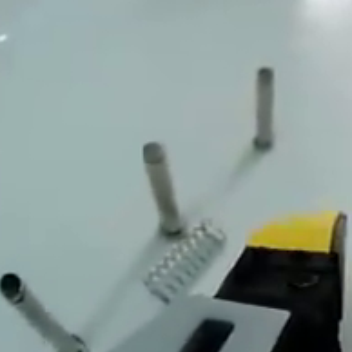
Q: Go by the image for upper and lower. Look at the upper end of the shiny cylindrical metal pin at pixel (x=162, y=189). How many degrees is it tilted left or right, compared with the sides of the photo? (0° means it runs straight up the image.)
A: Left by 14°
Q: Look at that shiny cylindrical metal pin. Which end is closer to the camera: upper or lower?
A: Upper
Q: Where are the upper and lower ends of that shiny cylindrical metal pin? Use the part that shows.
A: (x=152, y=142) and (x=174, y=235)
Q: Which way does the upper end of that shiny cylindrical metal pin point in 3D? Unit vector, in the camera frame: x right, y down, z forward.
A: x=-0.11, y=-0.72, z=-0.69
